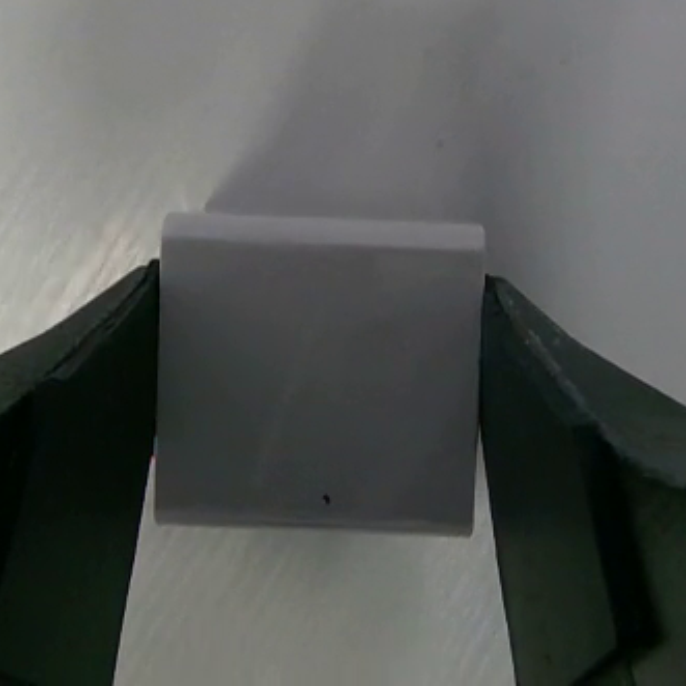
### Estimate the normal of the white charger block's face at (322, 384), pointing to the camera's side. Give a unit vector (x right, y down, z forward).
x=0.01, y=0.20, z=-0.98

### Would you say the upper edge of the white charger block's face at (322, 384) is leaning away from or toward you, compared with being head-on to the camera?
Toward me

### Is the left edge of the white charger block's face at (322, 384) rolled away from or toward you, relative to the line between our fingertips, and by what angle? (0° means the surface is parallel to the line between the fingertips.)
2° toward me

